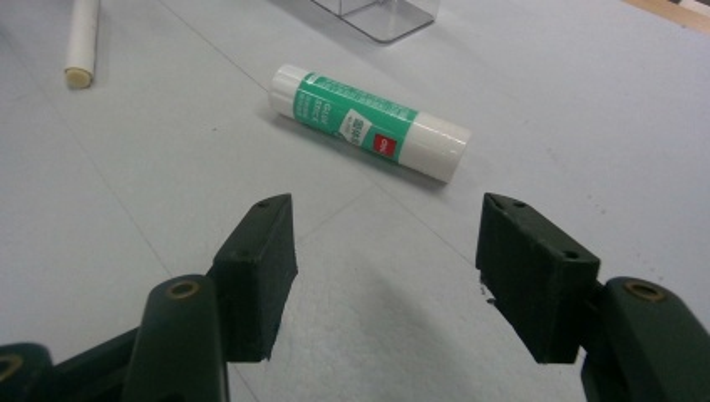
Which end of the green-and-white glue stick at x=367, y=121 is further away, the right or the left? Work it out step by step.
Ends: right x=461, y=159; left x=270, y=82
Axis, left to right (right, down, forward): [0.89, 0.40, -0.21]
Result: left
